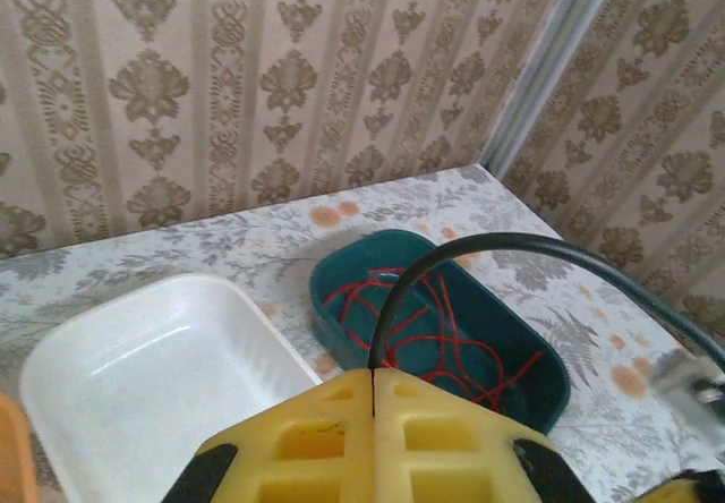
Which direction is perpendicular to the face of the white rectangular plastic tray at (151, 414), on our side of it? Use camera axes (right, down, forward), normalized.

x=0.26, y=-0.67, z=-0.70

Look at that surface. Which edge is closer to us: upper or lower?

Lower

